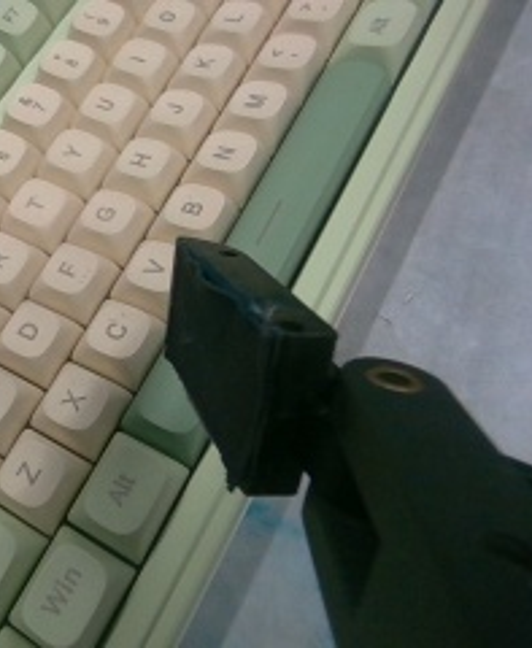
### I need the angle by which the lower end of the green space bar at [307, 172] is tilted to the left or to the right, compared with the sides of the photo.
28° left

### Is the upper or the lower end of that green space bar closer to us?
lower

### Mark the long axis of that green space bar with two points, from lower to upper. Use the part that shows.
[255, 270] and [366, 60]

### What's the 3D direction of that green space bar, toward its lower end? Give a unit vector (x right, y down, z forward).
(-0.38, 0.81, -0.44)

